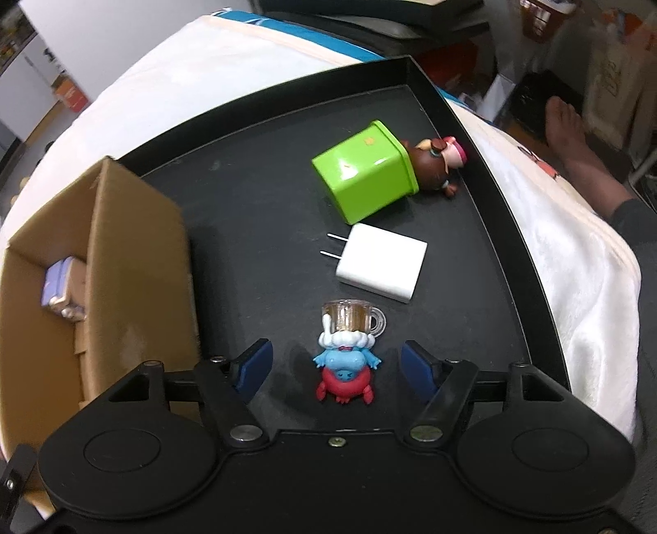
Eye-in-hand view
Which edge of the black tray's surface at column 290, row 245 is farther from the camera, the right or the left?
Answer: the left edge
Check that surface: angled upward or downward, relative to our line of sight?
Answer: upward
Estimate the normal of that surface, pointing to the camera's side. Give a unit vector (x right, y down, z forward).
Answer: x=-0.15, y=-0.31, z=-0.94
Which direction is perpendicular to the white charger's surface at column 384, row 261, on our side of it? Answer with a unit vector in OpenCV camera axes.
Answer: x=-0.18, y=-0.30, z=-0.94
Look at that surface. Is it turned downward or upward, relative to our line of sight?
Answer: upward
